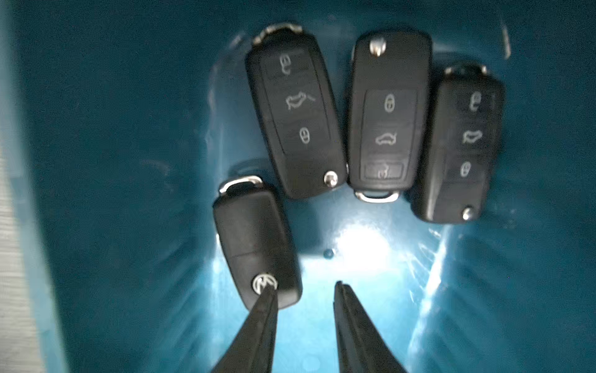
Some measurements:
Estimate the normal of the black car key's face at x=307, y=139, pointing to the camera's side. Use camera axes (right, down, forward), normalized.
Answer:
[0.04, 0.30, -0.95]
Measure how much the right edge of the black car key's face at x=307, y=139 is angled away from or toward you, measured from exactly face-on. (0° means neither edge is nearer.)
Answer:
Away by 5°
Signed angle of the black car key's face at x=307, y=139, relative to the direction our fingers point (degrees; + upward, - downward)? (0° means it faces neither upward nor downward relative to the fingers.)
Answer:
11
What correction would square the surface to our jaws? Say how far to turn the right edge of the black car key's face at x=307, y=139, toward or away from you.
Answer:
Turn it toward me by 3°
